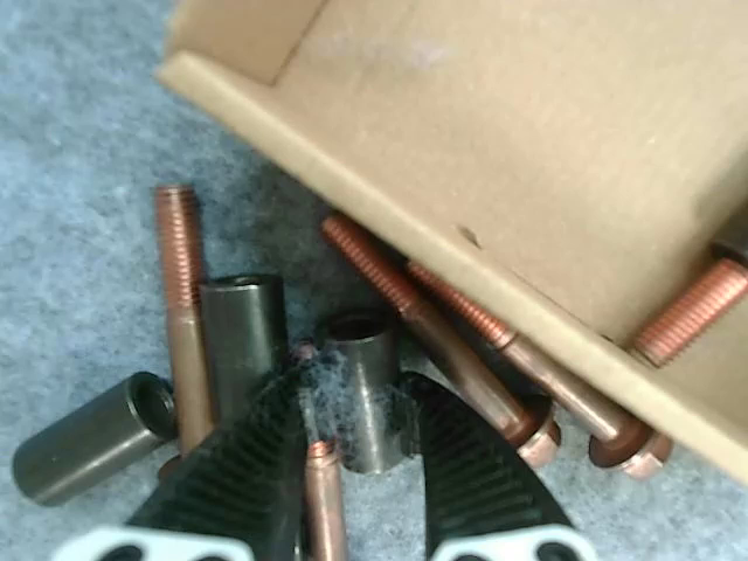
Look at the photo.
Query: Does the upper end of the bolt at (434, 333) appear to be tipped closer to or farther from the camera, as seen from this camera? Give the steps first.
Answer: Ends: upper (329, 216); lower (549, 461)
Axis, lower to upper (right, down, forward): (-0.67, -0.74, -0.10)
Result: closer
